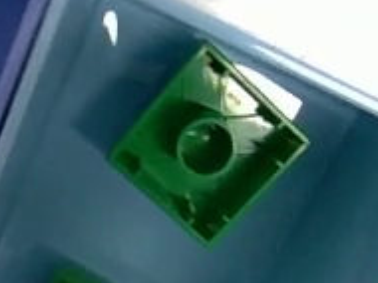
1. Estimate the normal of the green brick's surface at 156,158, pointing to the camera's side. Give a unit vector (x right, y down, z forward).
[-0.15, 0.16, -0.97]
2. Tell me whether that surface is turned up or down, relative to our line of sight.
Down.
